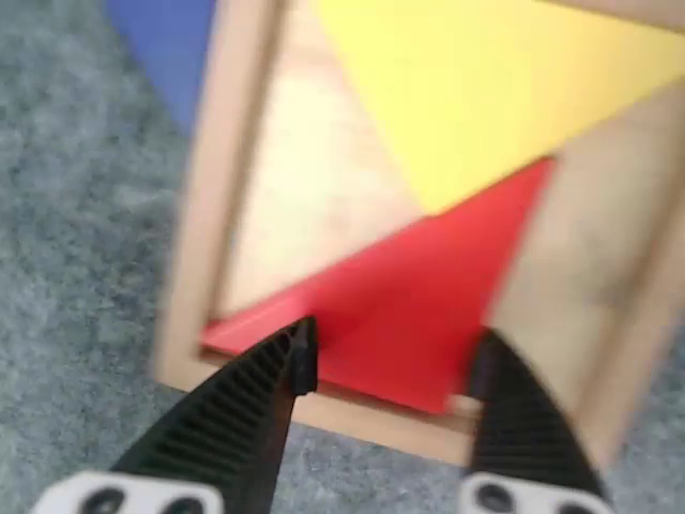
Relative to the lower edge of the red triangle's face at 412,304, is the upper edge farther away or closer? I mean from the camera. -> closer
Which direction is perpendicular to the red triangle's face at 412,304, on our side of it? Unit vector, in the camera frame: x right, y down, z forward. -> x=-0.14, y=0.25, z=-0.96
